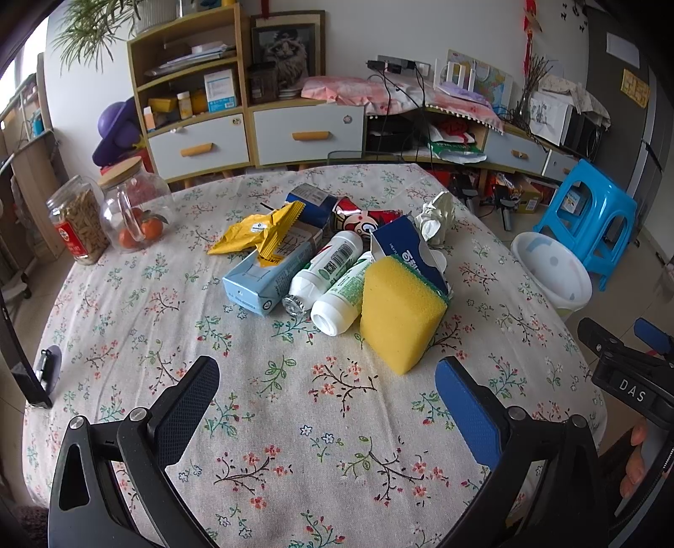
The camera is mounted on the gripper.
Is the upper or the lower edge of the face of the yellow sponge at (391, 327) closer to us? the upper edge
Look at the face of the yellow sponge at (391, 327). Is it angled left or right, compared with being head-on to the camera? left
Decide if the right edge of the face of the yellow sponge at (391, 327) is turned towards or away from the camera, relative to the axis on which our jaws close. towards the camera
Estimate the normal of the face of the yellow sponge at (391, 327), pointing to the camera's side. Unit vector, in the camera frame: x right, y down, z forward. (-0.80, 0.41, -0.43)
